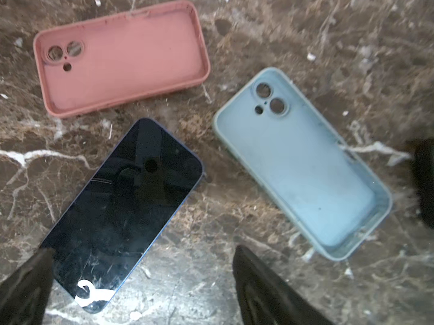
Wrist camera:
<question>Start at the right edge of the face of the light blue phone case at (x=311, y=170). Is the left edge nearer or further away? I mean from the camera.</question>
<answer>Nearer.</answer>
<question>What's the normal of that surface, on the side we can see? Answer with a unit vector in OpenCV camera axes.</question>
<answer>(0.33, -0.01, -0.94)</answer>
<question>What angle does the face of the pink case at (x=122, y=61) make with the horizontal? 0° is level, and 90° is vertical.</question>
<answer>1 degree.</answer>
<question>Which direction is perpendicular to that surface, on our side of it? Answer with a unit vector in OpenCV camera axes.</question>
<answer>(0.35, -0.02, -0.94)</answer>
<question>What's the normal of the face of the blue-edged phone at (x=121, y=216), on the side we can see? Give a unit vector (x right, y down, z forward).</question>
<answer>(0.33, 0.00, -0.95)</answer>
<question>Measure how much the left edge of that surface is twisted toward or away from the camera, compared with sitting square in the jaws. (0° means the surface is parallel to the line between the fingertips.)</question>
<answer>1 degree away from the camera.</answer>
